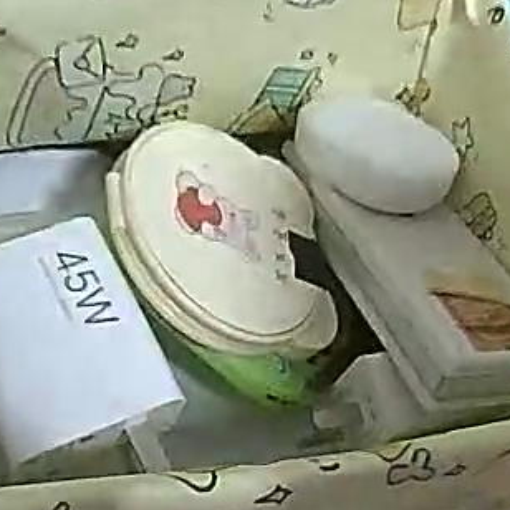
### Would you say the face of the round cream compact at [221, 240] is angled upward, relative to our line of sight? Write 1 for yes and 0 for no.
1

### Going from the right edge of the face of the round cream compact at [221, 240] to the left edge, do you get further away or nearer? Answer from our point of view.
nearer

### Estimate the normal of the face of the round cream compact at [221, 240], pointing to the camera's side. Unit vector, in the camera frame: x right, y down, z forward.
(0.62, -0.48, -0.62)

